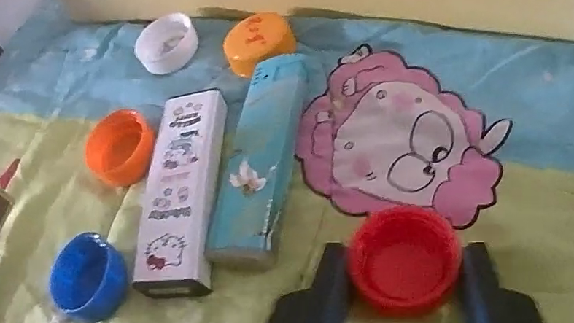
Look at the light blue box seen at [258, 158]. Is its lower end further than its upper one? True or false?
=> false
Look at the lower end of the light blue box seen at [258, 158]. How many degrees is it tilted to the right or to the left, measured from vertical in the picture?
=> 13° to the left
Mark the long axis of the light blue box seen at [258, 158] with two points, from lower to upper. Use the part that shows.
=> [236, 267] and [286, 50]
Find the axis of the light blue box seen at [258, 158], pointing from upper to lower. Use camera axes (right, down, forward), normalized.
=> x=-0.16, y=0.83, z=-0.53
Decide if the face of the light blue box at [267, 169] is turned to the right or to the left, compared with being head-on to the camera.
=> to the left
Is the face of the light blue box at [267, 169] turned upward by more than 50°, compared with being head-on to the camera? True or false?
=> false
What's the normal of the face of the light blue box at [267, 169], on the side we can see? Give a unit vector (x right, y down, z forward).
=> x=-0.31, y=-0.55, z=-0.77
